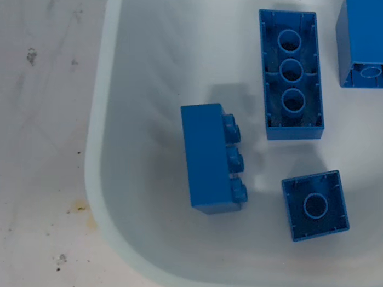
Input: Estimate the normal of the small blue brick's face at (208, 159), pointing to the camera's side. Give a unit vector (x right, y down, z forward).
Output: (-0.29, -0.25, -0.92)
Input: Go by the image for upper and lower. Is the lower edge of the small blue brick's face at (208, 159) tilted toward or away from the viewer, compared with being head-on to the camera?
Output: Toward
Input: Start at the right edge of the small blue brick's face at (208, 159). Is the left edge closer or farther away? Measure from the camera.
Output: Farther away
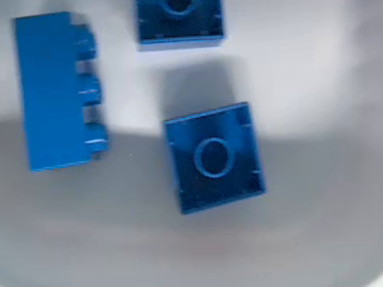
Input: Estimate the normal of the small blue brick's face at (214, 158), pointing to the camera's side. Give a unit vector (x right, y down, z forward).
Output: (0.06, -0.11, -0.99)
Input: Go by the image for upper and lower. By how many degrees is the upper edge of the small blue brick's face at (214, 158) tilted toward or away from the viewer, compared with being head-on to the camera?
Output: Away by 5 degrees
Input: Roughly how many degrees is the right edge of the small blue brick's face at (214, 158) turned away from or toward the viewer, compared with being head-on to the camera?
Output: Away by 6 degrees
